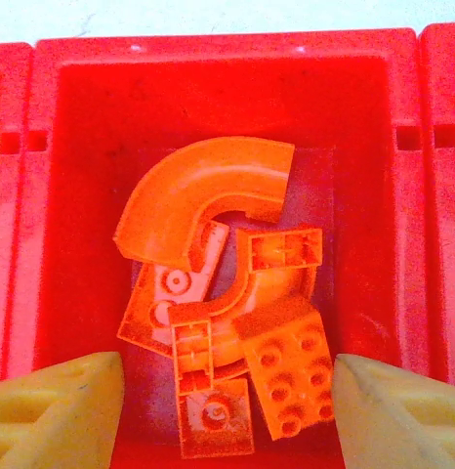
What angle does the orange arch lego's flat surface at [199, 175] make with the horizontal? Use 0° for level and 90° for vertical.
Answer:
10°
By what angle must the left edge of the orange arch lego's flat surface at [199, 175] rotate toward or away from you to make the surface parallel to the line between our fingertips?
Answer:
turn it away from me by 3°
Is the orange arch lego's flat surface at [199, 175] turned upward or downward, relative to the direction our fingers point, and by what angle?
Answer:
up by 28°
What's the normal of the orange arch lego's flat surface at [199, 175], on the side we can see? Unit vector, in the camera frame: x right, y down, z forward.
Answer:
x=0.06, y=-0.02, z=-1.00
